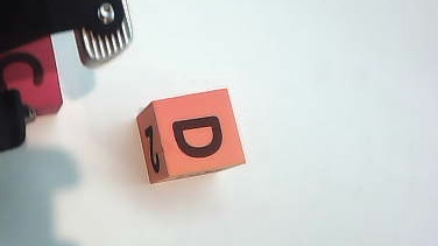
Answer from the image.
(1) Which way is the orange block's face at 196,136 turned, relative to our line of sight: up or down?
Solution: Up
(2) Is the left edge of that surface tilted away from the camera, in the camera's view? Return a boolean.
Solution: False
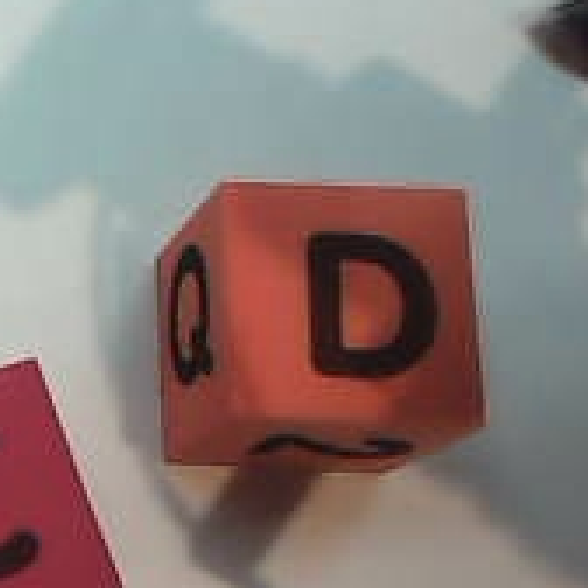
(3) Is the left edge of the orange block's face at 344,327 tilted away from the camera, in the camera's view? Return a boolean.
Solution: False
